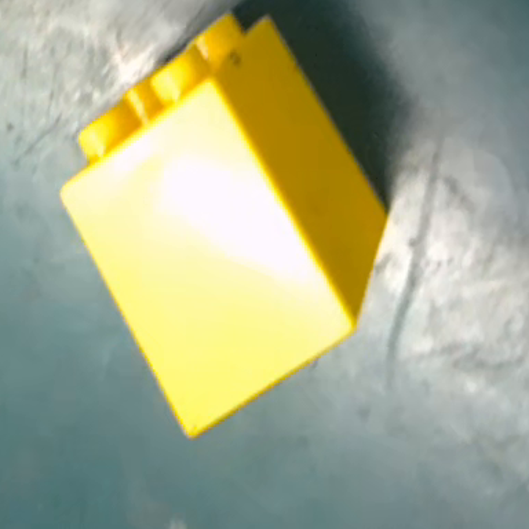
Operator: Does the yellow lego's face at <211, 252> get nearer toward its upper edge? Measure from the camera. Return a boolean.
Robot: true
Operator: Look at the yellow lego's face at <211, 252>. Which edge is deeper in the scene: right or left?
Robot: left
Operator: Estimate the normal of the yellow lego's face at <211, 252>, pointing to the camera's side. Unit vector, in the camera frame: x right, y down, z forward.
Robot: x=-0.28, y=0.49, z=-0.82
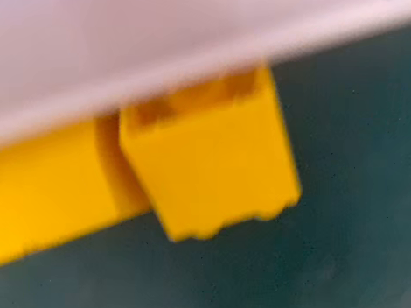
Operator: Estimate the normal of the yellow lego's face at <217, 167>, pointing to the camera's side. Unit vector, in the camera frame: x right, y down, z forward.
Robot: x=0.07, y=0.57, z=-0.82
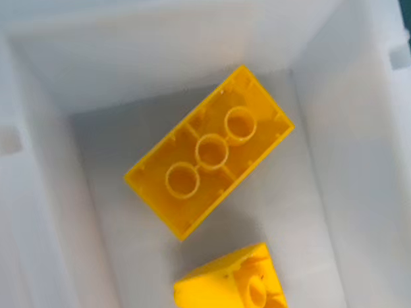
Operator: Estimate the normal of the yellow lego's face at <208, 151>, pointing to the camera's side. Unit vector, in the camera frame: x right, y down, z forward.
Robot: x=0.06, y=-0.17, z=-0.98
